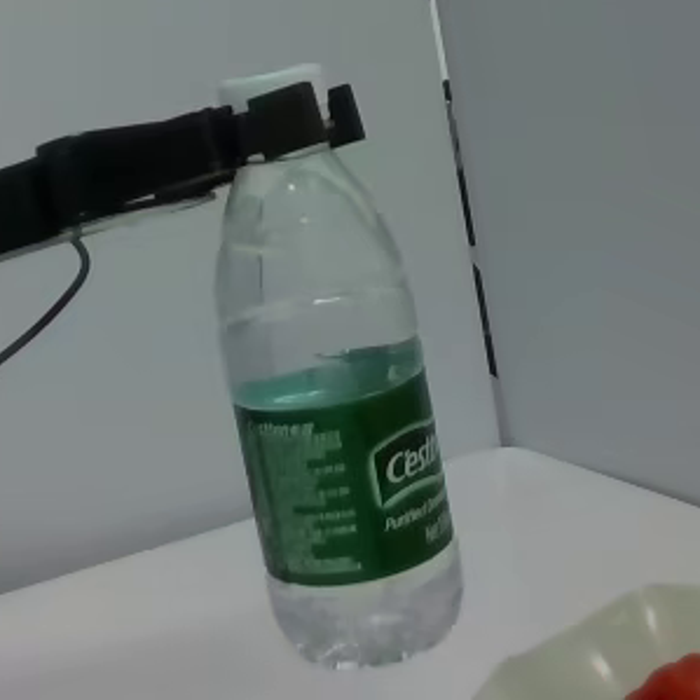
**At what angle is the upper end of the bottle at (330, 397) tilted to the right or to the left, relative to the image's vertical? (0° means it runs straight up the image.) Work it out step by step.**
Ends: upper (279, 152); lower (385, 663)
Result: Left by 12°

